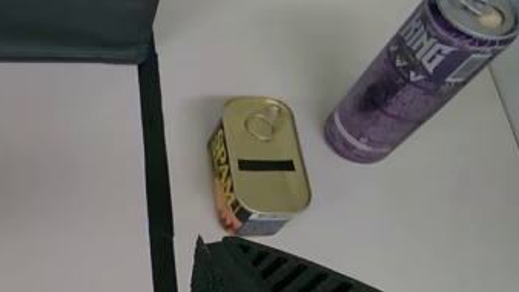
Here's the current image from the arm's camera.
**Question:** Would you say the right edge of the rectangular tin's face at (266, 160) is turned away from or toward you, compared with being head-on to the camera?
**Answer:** away from me

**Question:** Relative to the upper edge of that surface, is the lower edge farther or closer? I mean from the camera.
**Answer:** closer

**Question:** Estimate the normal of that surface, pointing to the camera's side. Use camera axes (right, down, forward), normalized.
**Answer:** (0.33, -0.52, -0.79)

